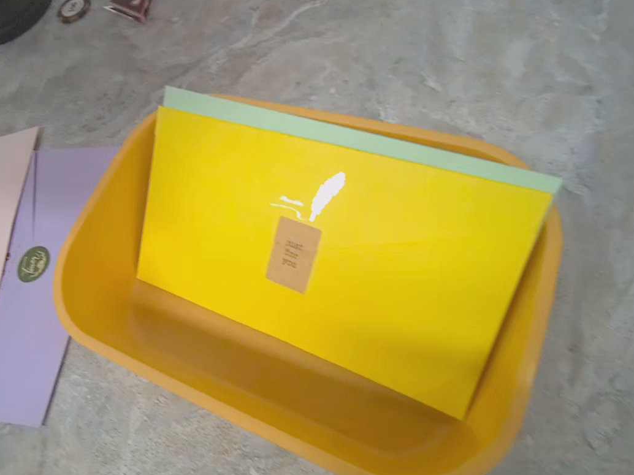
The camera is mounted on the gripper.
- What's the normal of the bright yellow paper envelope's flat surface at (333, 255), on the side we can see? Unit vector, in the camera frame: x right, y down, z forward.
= x=-0.30, y=0.20, z=-0.93
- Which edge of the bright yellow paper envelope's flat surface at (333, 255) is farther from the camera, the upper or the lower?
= The lower edge
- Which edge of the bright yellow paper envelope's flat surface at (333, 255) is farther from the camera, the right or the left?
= The left edge
